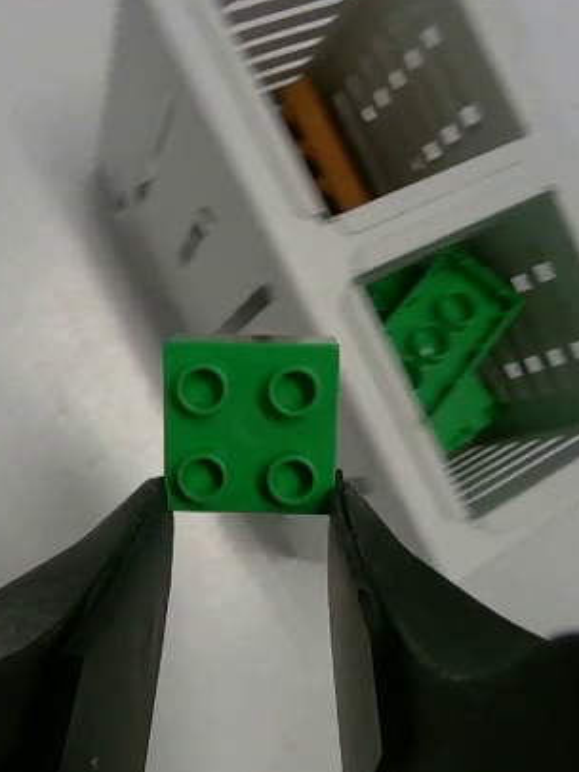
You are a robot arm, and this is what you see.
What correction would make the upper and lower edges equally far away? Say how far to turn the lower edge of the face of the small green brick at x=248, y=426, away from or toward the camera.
turn it 9 degrees toward the camera

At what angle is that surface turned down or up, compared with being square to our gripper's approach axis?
42 degrees up

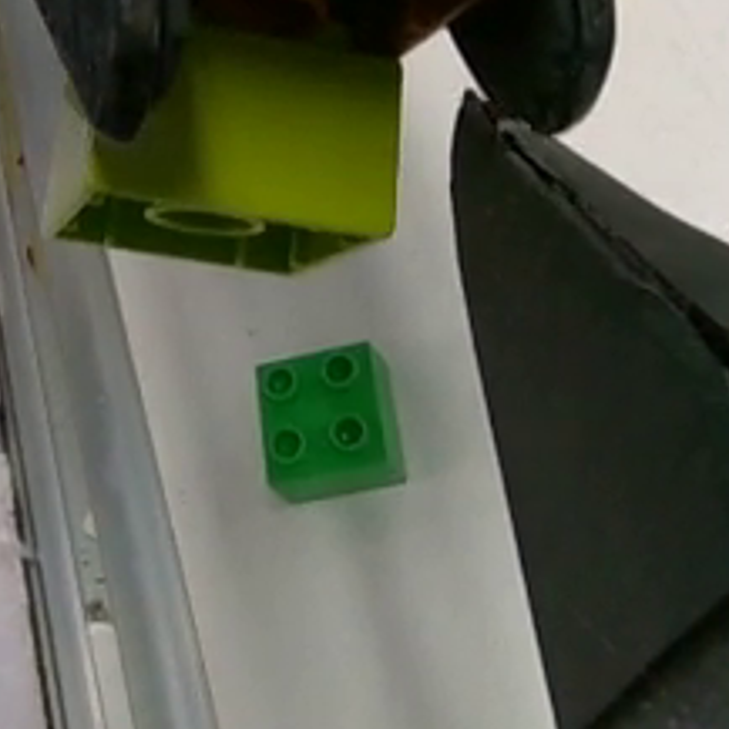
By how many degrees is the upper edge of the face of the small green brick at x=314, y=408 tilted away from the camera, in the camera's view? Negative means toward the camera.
14

